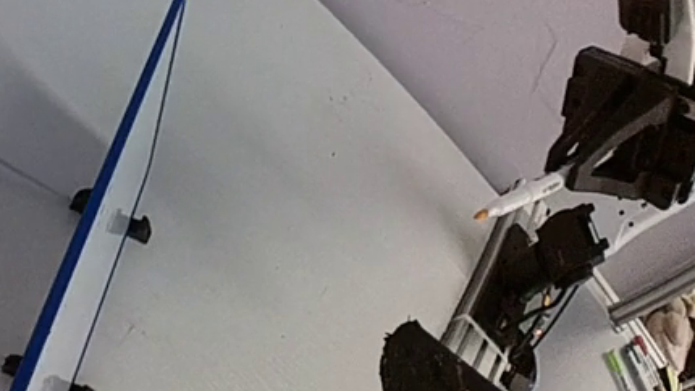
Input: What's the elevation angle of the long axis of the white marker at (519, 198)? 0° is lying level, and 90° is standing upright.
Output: 20 degrees
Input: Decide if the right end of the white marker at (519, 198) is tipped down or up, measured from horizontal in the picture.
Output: up
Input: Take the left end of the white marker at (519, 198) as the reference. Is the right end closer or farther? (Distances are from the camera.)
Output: farther
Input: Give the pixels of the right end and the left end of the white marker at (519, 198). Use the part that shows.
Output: (563, 177) and (475, 217)
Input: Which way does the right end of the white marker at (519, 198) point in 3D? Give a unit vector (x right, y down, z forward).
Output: x=0.87, y=-0.26, z=0.42
